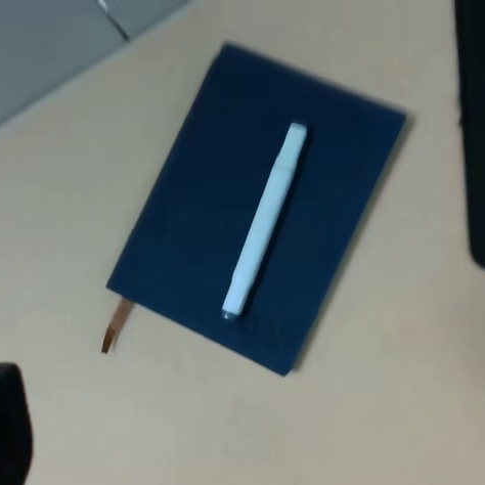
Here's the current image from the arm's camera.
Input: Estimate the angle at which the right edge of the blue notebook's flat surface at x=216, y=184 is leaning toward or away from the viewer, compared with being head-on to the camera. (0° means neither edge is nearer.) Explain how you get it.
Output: Normal (right, down, forward): x=-0.16, y=-0.17, z=-0.97
Result: 12° toward
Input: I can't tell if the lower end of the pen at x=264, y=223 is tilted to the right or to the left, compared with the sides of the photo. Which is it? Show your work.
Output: Ends: lower x=228, y=319; upper x=301, y=124
Result: left
